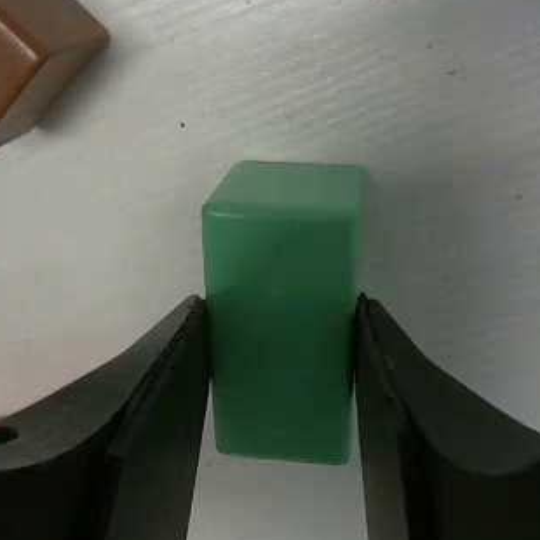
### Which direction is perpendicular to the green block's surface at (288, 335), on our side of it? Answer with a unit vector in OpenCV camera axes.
x=-0.17, y=0.40, z=-0.90

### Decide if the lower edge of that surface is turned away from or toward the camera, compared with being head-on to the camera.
away from the camera

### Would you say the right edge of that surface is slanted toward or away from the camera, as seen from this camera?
toward the camera

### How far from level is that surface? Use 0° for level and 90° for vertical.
2 degrees

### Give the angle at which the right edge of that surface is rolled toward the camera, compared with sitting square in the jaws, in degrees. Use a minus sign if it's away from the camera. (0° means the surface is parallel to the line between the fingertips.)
6

